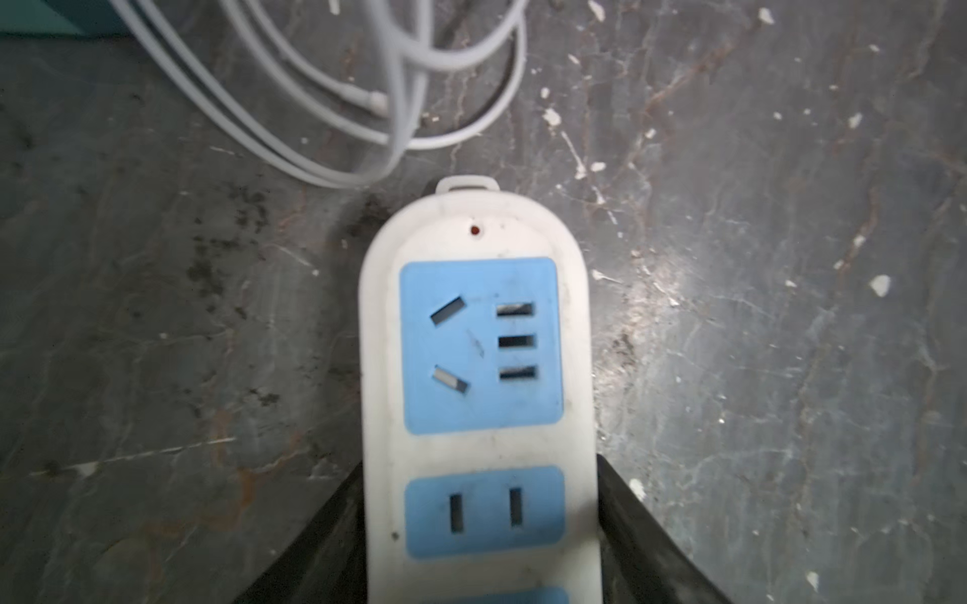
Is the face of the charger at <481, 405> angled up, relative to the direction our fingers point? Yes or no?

Yes

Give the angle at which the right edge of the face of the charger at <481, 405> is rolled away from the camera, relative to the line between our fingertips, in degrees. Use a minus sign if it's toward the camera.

6

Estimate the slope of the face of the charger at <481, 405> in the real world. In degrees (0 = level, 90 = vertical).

3 deg

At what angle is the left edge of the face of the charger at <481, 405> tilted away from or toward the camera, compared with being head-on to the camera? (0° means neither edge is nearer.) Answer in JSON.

{"direction": "toward", "degrees": 6}

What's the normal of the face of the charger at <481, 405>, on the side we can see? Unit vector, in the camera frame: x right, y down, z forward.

x=0.11, y=-0.03, z=-0.99

